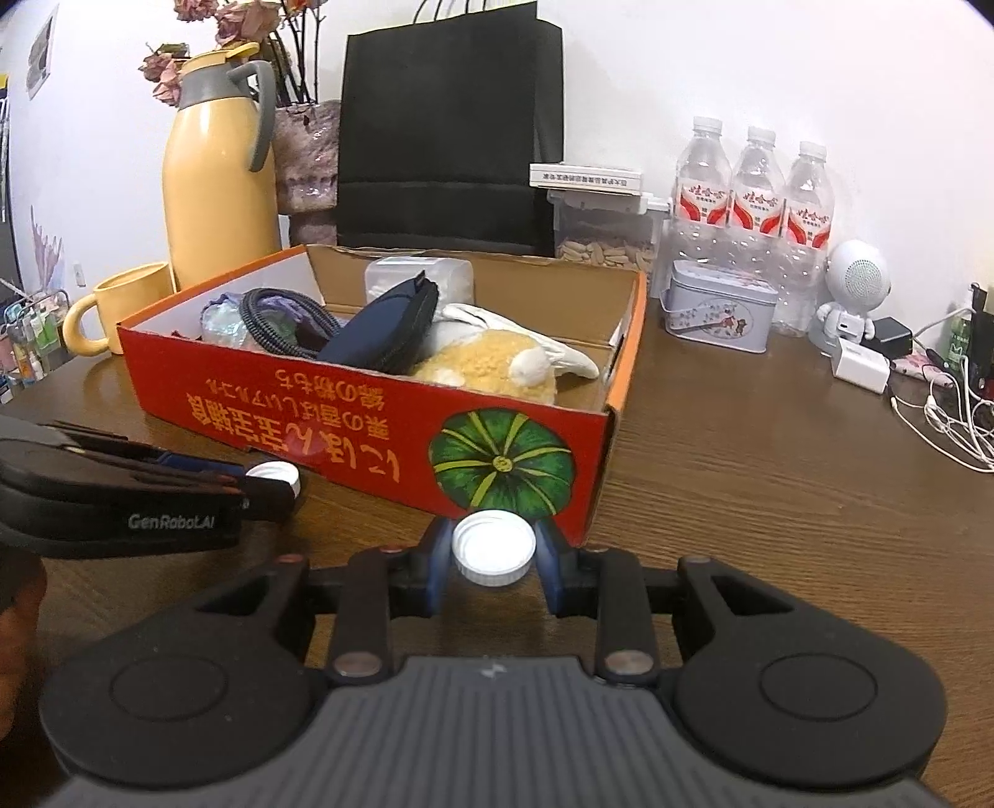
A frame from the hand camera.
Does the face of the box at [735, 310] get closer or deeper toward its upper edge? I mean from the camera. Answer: Closer.
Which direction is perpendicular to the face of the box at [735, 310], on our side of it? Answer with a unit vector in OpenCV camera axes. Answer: x=-0.27, y=0.44, z=-0.85
